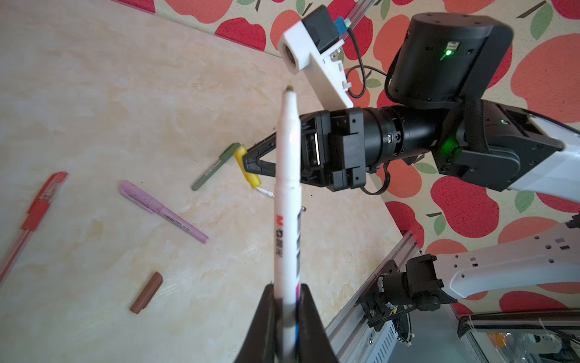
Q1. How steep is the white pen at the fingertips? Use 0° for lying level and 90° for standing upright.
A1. 34 degrees

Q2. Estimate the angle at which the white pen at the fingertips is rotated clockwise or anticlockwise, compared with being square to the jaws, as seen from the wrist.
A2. 1 degree clockwise

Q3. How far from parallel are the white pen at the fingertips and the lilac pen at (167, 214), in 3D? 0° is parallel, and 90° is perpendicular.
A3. 53 degrees

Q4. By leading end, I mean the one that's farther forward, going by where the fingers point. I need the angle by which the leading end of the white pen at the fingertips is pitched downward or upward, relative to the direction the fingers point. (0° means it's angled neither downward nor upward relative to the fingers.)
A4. 72 degrees upward

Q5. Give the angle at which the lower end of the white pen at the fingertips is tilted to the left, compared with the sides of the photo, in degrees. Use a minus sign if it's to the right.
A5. 1

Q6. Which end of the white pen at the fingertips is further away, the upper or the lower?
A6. the lower end

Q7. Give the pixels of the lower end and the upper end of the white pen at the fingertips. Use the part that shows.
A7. (284, 362) and (290, 86)

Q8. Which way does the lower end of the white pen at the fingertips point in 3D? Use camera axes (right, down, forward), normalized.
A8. (-0.02, 0.99, 0.16)

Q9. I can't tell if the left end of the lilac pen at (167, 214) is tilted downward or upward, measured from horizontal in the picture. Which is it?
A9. upward

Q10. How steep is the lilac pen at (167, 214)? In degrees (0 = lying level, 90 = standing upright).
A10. 1 degree

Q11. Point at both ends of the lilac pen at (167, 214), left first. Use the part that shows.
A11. (119, 184) and (208, 240)

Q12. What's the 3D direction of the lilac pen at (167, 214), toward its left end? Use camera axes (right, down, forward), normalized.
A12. (-0.76, -0.58, -0.30)

